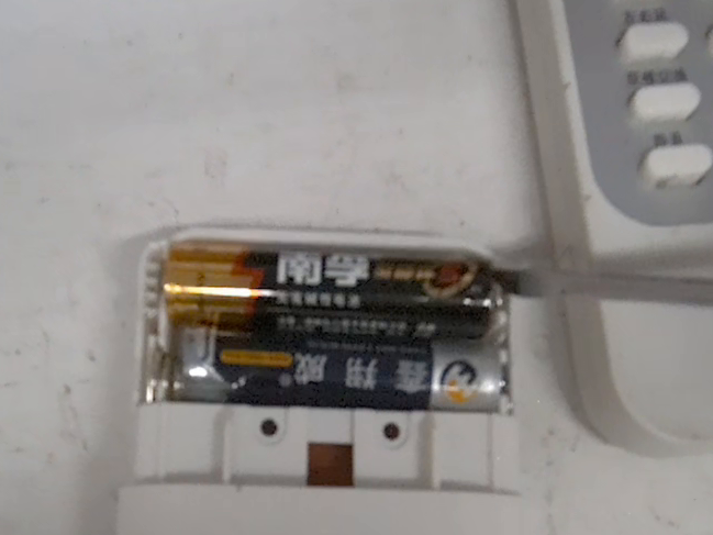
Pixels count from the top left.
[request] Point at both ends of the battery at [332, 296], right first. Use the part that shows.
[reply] [504, 310] and [161, 282]
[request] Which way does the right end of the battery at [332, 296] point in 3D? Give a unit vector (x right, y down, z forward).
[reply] x=0.99, y=0.08, z=0.07
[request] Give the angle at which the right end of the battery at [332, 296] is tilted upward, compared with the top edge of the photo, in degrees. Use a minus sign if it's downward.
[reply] -5
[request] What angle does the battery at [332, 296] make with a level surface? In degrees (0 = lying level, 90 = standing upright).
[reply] 1 degree
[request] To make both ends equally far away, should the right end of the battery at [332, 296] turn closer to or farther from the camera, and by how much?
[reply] turn it closer to the camera by 3 degrees
